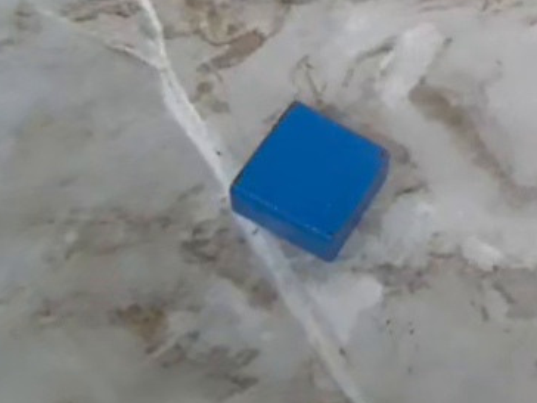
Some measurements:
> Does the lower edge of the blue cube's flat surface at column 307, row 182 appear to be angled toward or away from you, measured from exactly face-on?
toward
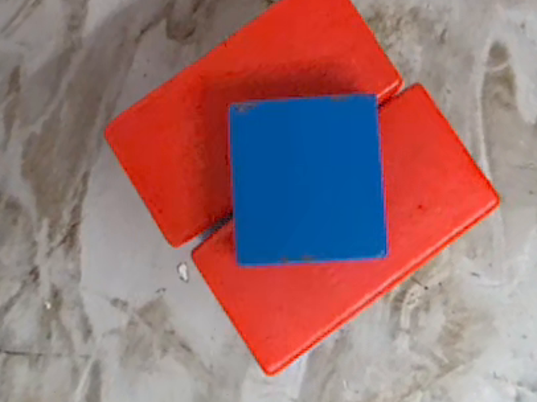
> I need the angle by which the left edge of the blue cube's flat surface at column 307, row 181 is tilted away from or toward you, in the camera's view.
1° away
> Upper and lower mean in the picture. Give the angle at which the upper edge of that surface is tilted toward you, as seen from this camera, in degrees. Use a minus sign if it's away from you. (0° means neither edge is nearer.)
-1
